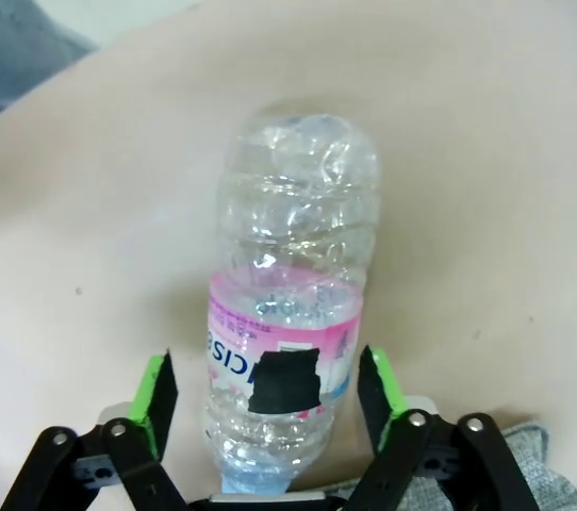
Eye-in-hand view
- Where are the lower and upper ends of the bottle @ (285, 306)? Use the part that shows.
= (256, 498) and (304, 112)
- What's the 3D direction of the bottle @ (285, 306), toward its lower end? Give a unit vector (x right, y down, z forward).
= (-0.11, 0.97, 0.21)
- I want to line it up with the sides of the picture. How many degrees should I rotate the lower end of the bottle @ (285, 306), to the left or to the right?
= turn it to the right by 7°
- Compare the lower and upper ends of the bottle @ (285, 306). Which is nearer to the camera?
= the upper end
